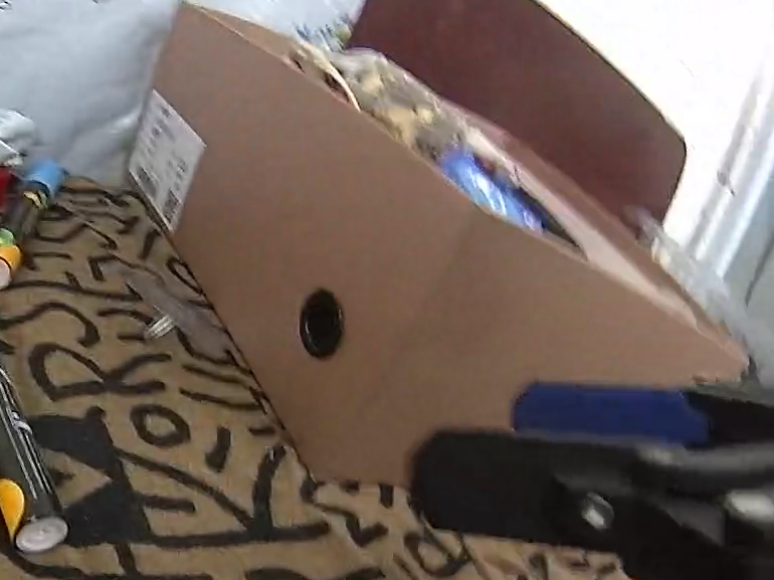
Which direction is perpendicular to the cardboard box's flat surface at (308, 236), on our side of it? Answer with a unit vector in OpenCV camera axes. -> x=-0.72, y=-0.14, z=-0.68
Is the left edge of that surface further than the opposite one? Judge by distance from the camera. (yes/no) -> Yes
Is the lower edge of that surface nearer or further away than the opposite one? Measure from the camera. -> Nearer
